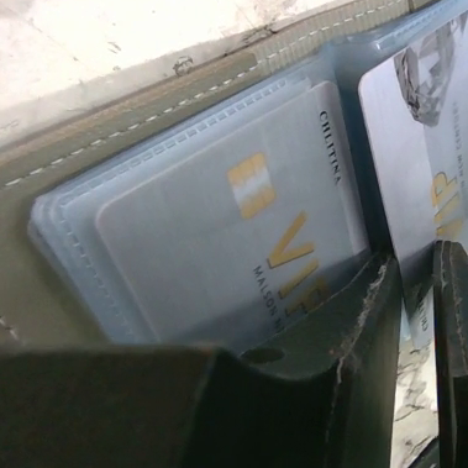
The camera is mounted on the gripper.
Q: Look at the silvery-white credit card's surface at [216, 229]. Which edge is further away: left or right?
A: the right edge
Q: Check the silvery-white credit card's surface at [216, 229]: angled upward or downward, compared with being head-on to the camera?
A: downward
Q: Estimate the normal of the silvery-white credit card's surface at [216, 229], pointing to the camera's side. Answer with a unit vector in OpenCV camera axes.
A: x=0.47, y=0.30, z=-0.83
